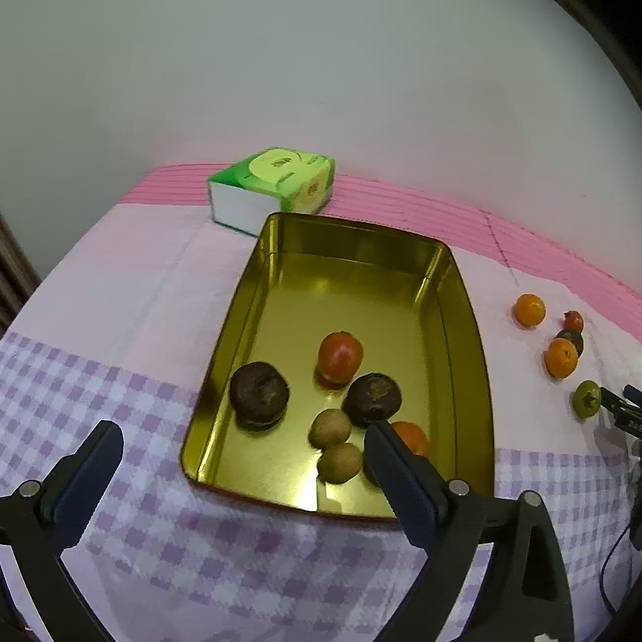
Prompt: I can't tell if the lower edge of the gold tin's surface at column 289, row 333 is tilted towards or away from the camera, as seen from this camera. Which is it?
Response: Towards.

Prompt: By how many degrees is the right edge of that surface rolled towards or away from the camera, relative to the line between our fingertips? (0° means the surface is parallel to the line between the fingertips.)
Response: 5° towards.

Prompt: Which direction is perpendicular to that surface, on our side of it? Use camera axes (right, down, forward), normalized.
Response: x=0.14, y=-0.62, z=-0.77

